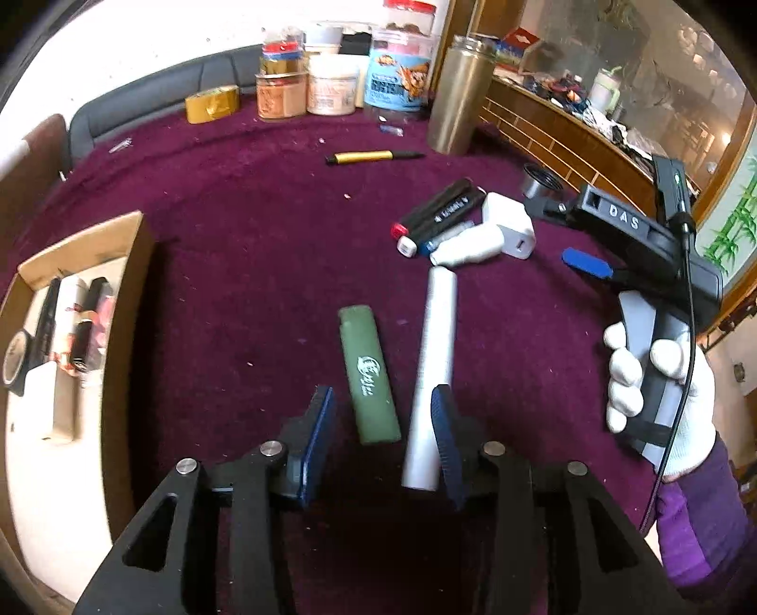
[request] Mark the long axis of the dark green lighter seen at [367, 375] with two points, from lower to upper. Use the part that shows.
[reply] [381, 445] and [353, 305]
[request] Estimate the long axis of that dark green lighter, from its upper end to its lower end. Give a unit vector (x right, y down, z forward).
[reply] (0.20, 0.83, -0.52)
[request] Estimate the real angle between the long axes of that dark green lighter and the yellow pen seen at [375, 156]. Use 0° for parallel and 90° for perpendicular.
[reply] 76°
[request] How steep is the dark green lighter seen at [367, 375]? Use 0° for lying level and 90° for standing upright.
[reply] 2°
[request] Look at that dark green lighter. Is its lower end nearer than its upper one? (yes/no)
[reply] yes
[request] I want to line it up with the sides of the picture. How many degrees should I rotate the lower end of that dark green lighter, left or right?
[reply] turn it left by 11°
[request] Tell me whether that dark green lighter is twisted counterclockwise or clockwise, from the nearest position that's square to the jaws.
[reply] counterclockwise
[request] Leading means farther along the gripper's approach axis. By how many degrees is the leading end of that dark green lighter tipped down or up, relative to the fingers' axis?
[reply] up by 45°
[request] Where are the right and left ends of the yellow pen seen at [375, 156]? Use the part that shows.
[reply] [425, 155] and [325, 160]
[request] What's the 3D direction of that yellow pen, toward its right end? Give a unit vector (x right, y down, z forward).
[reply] (0.89, -0.27, 0.37)
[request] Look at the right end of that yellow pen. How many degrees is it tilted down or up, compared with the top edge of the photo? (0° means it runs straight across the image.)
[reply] up by 3°
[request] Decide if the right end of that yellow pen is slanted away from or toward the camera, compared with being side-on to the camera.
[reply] away
